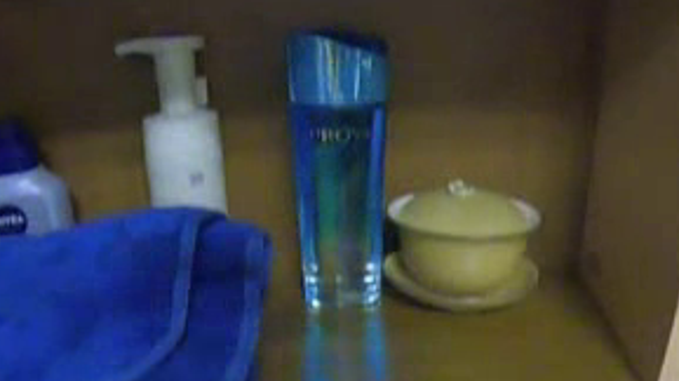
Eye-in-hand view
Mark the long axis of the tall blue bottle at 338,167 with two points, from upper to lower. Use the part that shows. 338,28 and 338,308
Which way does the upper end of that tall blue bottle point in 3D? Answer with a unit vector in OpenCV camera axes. (0.00, -0.92, -0.39)
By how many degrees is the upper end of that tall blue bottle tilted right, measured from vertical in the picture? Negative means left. 0
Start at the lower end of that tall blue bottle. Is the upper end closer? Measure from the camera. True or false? true
